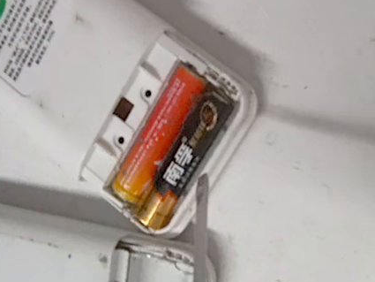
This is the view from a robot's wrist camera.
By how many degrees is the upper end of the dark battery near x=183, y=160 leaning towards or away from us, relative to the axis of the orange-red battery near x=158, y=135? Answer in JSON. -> {"direction": "towards", "degrees": 2}
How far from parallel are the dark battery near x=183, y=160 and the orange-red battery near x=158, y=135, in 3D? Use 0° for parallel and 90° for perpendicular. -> 2 degrees
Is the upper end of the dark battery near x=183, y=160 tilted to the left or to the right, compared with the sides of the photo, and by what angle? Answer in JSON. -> {"direction": "right", "degrees": 29}
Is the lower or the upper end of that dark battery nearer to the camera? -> upper
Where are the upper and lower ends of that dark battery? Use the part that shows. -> x=221, y=92 and x=145, y=228
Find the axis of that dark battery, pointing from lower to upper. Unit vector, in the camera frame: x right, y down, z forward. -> x=0.50, y=-0.85, z=-0.17
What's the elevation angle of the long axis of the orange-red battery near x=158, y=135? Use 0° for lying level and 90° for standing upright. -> 1 degree
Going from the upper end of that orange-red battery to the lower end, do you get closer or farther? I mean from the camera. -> farther
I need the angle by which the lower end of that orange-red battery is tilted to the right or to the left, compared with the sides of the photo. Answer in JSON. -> {"direction": "left", "degrees": 28}
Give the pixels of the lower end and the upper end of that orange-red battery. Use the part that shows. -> x=123, y=201 and x=193, y=69
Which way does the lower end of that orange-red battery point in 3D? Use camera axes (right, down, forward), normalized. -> x=-0.50, y=0.86, z=0.14
